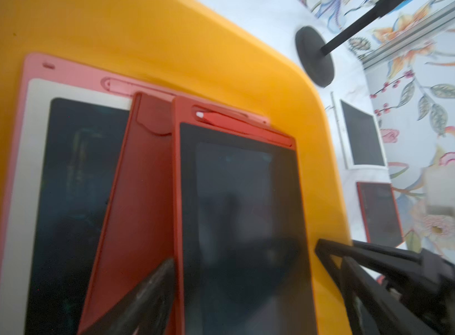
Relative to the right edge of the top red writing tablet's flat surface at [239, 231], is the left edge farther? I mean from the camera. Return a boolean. False
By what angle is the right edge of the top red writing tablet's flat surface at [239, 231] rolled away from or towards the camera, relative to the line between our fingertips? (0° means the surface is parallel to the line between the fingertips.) 44 degrees away from the camera.
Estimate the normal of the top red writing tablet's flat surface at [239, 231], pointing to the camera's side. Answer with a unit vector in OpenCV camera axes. [0.56, -0.22, -0.80]
